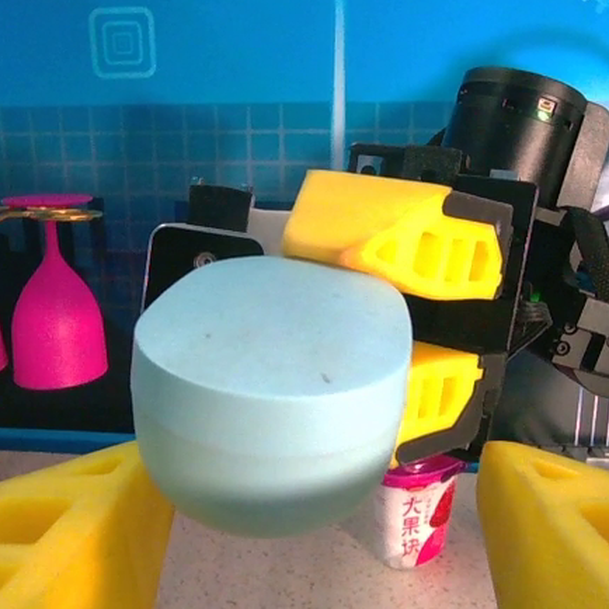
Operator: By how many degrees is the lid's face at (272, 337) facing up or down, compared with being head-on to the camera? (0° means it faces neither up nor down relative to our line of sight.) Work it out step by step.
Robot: Normal (right, down, forward): x=0.09, y=-0.89, z=-0.44
Result: 60 degrees up
